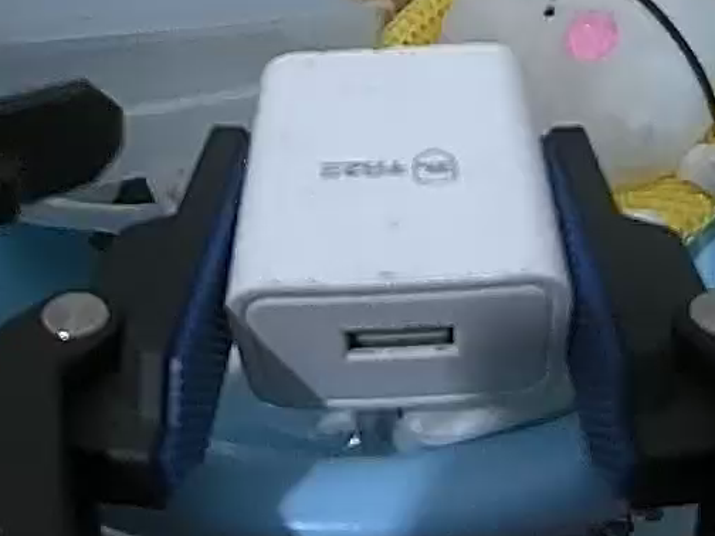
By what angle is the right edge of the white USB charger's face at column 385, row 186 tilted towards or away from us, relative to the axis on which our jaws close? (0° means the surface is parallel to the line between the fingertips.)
towards by 3 degrees
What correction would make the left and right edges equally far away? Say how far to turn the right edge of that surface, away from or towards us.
turn it away from us by 4 degrees
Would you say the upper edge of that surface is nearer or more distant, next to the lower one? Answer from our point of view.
more distant
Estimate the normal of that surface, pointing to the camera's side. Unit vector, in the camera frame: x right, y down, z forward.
(-0.08, -0.59, -0.80)
